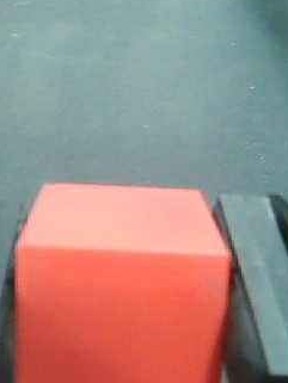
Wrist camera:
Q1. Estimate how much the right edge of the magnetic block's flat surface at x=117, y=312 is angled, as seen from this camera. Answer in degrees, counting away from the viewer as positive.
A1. 0

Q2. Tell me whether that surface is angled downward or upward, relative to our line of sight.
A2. Downward

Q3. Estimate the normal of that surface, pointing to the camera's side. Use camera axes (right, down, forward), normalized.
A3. (0.04, 0.42, -0.91)

